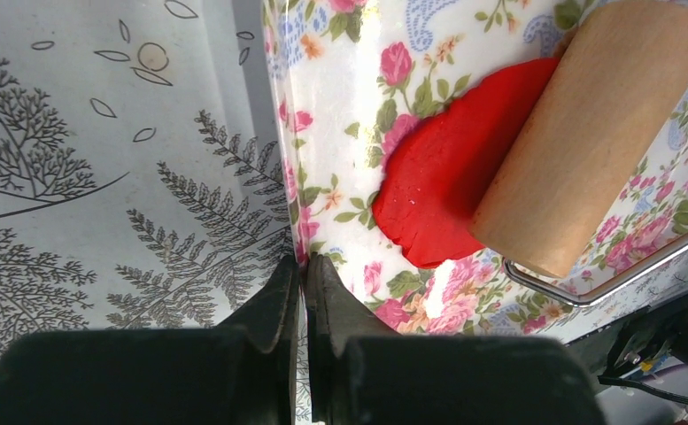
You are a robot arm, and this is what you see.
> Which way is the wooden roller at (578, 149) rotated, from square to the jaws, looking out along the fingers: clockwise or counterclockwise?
CW
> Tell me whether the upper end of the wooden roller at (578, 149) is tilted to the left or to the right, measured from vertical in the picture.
right
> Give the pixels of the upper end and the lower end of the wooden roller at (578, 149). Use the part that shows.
(661, 1) and (516, 262)
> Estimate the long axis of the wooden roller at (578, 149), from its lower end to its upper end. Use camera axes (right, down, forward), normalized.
[0.35, -0.90, -0.24]
